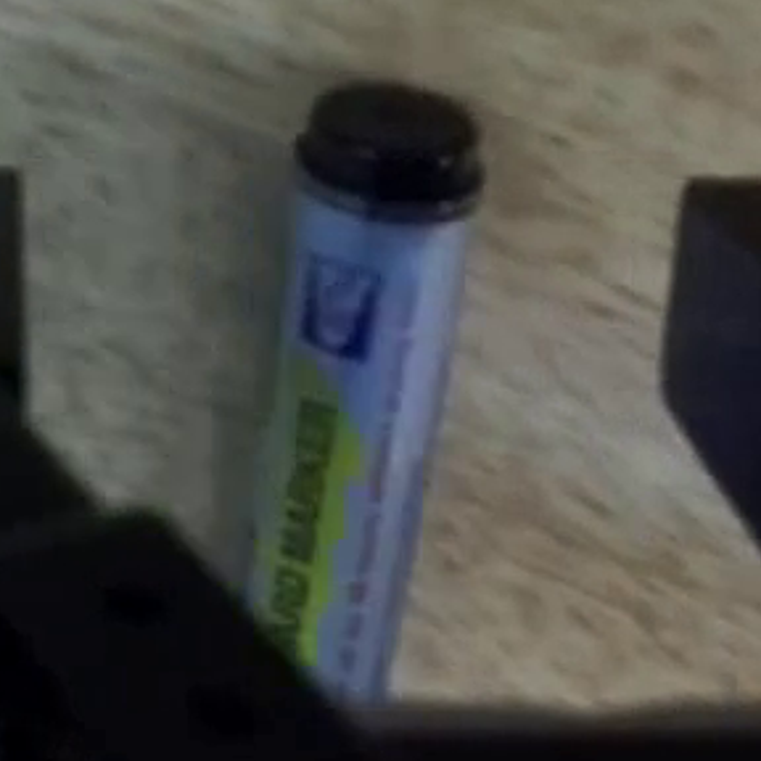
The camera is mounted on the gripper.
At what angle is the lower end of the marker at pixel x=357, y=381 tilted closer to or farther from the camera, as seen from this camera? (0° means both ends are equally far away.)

34° farther

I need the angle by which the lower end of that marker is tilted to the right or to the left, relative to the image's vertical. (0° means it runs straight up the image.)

8° left

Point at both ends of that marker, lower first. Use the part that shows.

x=313, y=691 and x=401, y=84

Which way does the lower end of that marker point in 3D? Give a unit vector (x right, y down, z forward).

[-0.14, 0.83, 0.54]

